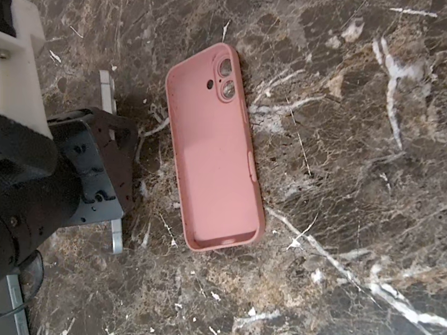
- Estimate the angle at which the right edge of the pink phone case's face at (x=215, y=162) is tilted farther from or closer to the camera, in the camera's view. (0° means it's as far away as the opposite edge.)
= 37° closer.
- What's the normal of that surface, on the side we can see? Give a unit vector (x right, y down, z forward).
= x=-0.58, y=-0.06, z=-0.81
